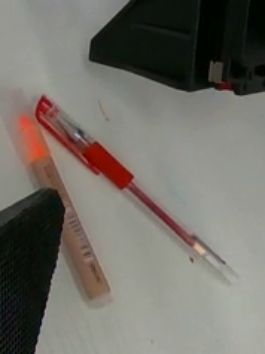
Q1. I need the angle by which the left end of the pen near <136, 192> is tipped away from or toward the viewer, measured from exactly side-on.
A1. toward by 7°

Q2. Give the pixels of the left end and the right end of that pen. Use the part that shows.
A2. <35, 103> and <235, 279>

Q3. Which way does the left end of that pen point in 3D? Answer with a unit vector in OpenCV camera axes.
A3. x=-0.74, y=-0.66, z=-0.09

